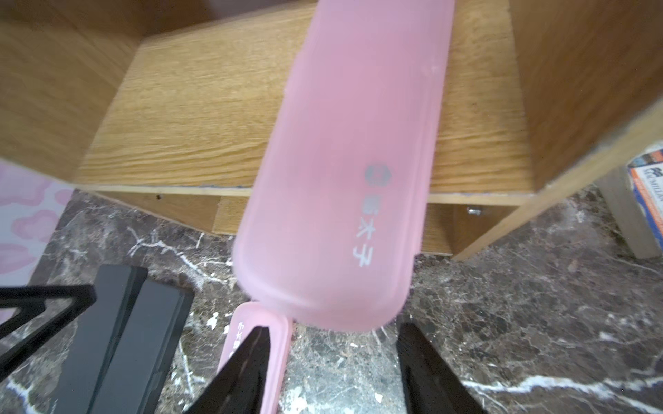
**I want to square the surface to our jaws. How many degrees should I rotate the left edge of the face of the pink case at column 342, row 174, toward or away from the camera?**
Turn it 15 deg toward the camera.

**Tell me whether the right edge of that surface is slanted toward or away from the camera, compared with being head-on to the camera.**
Toward the camera.

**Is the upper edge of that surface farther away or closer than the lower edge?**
Farther away.

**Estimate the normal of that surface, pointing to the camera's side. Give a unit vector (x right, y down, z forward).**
x=-0.24, y=-0.32, z=-0.91

